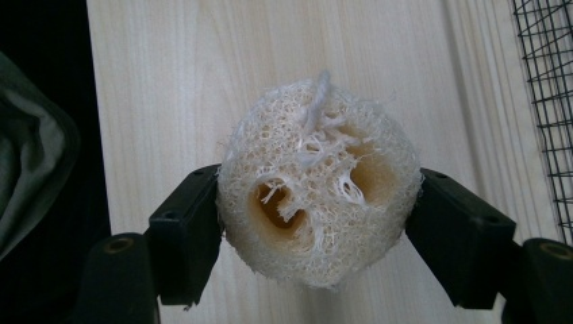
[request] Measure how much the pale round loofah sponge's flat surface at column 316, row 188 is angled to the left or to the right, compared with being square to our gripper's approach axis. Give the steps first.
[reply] Normal (right, down, forward): (0.02, 0.11, -0.99)
Fingers: (-0.01, -0.31, 0.95)
Result: 1 degree right
